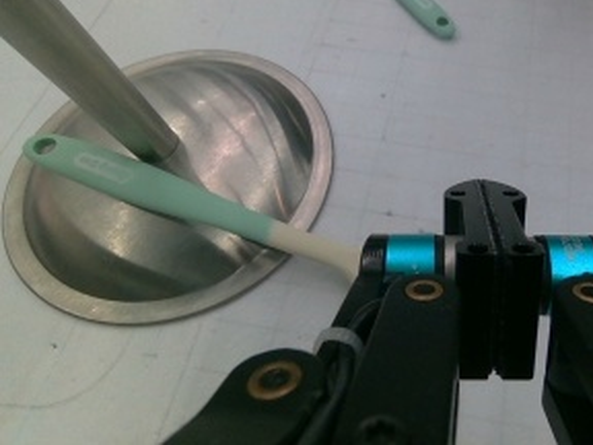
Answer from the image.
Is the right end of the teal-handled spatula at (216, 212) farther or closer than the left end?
closer
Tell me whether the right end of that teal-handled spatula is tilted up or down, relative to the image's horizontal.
down
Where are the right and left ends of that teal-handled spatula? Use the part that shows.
(360, 263) and (25, 144)
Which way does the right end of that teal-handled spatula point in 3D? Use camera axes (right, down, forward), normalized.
[0.91, 0.35, -0.22]
